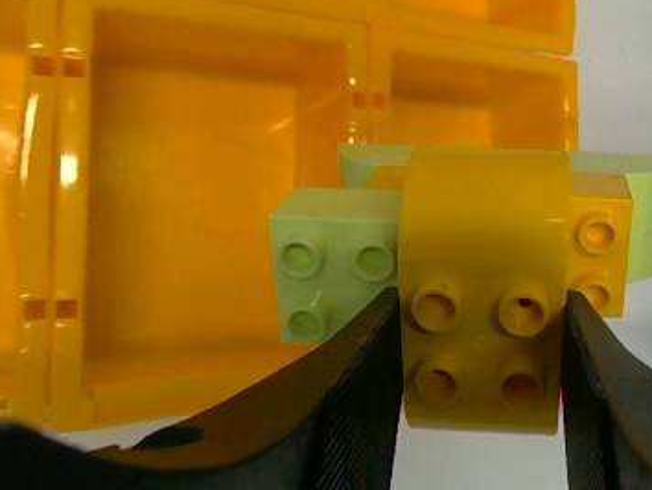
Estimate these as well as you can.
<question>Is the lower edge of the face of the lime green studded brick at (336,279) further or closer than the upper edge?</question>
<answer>further</answer>
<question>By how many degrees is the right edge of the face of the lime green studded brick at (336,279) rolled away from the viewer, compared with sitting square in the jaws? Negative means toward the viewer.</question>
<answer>-3</answer>
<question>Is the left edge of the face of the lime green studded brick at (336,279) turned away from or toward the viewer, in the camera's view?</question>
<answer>away</answer>
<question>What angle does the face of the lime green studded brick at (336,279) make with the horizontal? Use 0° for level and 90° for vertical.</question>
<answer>42°</answer>
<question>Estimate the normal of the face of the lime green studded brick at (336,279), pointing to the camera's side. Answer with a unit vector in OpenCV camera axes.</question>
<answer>[-0.28, 0.40, -0.87]</answer>
